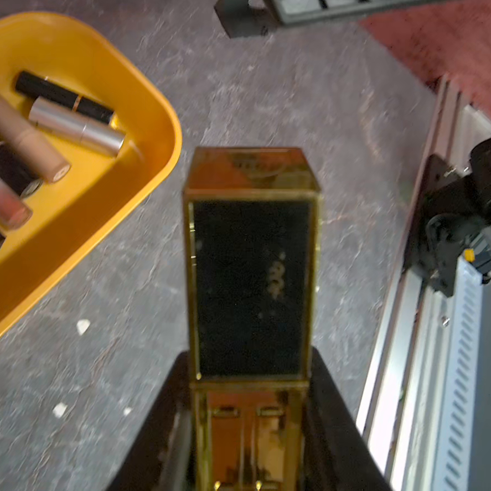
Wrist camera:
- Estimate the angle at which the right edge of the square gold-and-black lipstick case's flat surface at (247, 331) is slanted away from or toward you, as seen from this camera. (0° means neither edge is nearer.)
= 2° away from me
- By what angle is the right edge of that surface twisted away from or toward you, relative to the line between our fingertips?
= 1° away from me
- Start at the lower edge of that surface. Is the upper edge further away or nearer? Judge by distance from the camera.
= nearer
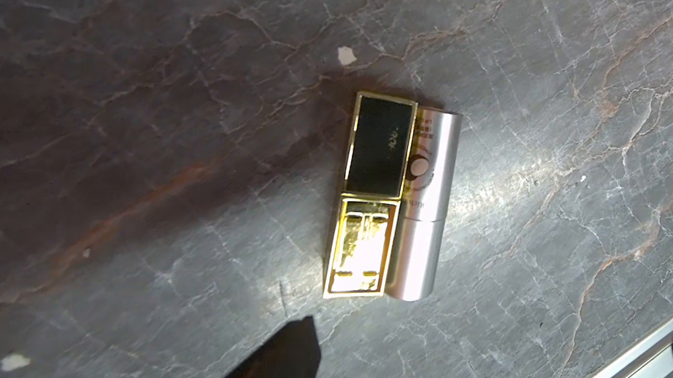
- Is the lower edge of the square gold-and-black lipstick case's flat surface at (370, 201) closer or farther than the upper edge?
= farther
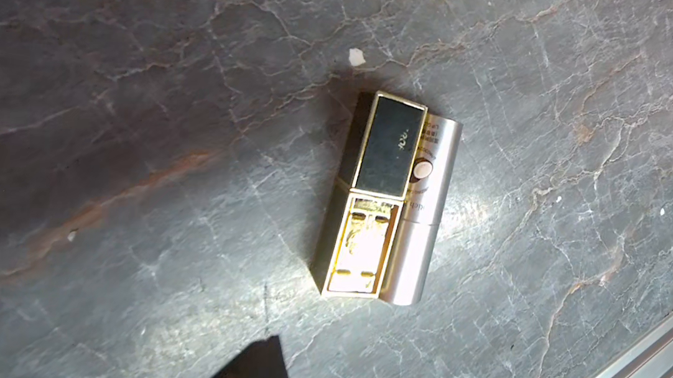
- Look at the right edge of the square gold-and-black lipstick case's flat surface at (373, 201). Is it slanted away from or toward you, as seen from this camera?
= away from me
